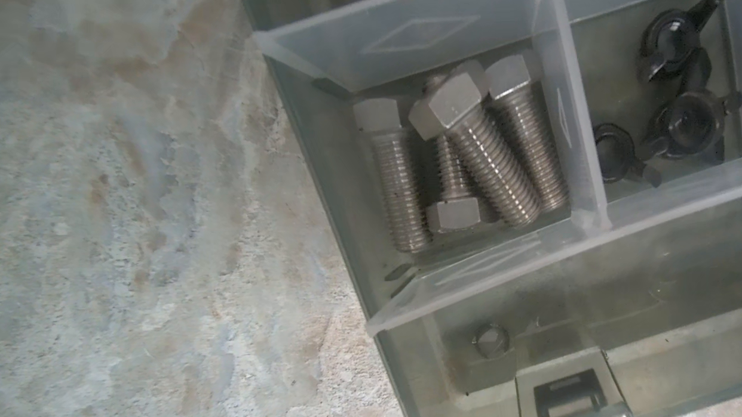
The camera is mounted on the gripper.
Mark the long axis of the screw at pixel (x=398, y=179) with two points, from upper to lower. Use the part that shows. (x=379, y=97) and (x=414, y=253)
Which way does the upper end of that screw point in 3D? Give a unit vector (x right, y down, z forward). (-0.22, -0.95, -0.23)
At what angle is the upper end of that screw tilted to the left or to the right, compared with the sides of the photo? To the left by 13°.
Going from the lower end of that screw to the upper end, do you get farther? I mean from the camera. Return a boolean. False
